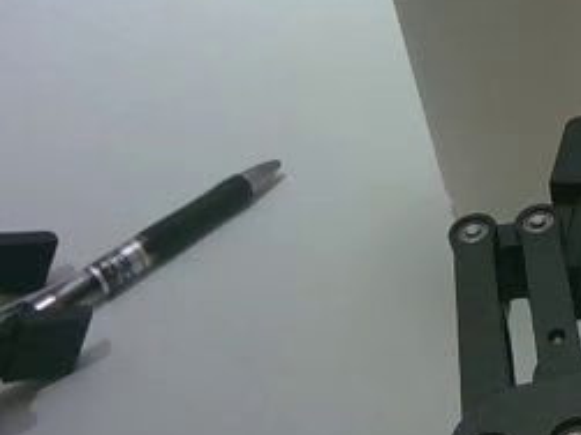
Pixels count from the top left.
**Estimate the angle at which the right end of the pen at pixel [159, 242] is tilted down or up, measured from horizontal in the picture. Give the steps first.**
Ends: right [281, 166]; left [11, 333]
Result: 32° up.

